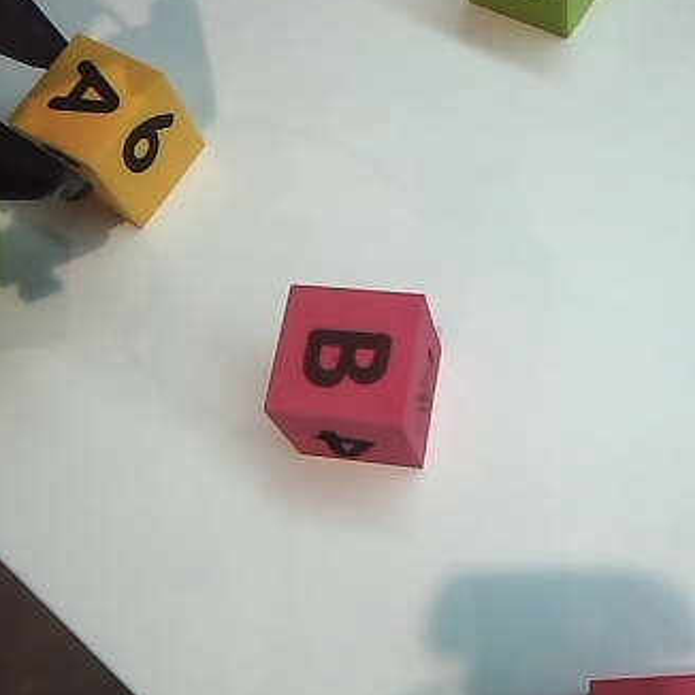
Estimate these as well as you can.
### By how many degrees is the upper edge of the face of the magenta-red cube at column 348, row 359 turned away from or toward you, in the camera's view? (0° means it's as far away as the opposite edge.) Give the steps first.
Normal (right, down, forward): [-0.20, -0.40, -0.89]
Result: 23° away from me.

